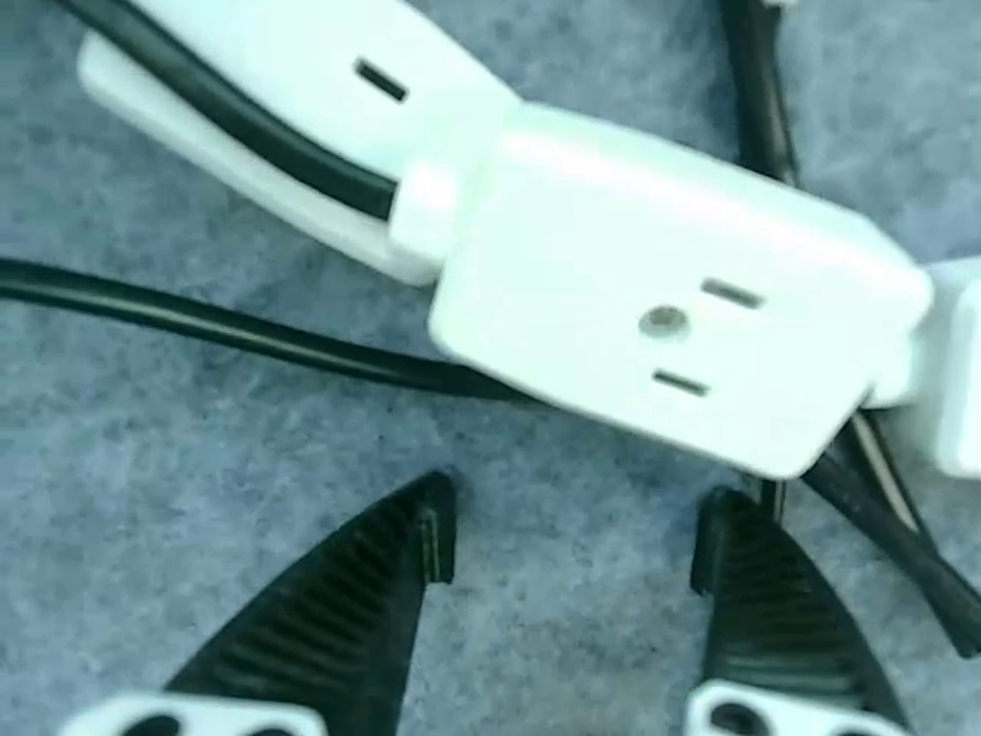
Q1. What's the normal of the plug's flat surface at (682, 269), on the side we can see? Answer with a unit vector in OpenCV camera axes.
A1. [-0.10, 0.44, -0.89]

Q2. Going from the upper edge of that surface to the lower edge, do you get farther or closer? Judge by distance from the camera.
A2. Farther

